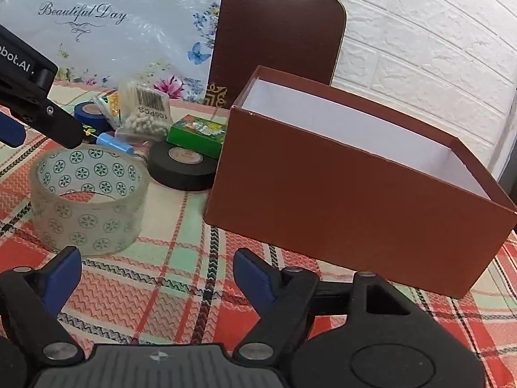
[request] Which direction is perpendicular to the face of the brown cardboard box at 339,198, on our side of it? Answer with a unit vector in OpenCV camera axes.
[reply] [-0.15, 0.56, -0.81]
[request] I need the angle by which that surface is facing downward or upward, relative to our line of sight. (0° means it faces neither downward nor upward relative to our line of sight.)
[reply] 35° down
